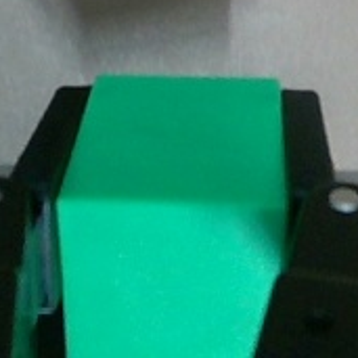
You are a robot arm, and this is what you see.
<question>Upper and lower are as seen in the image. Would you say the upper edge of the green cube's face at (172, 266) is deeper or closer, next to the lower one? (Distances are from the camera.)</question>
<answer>Closer</answer>
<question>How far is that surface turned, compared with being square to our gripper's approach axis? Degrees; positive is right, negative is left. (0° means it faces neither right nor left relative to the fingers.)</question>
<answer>2</answer>
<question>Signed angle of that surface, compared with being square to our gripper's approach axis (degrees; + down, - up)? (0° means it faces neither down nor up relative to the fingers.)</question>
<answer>10</answer>
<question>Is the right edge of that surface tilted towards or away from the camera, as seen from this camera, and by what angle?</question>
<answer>2 deg towards</answer>
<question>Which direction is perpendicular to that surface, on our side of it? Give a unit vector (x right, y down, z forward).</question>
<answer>x=-0.02, y=0.59, z=-0.81</answer>
